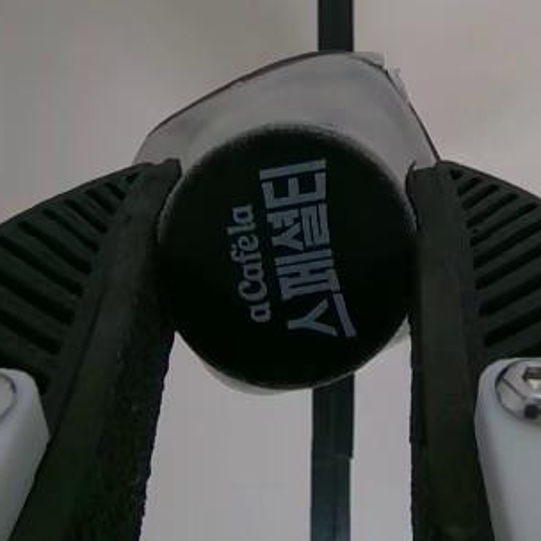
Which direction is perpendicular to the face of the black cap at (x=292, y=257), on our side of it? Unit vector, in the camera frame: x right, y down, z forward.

x=-0.09, y=0.39, z=-0.91

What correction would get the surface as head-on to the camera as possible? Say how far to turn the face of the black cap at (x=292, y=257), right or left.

Turn it right by 4 degrees.

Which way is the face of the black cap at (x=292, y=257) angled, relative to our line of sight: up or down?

Down.

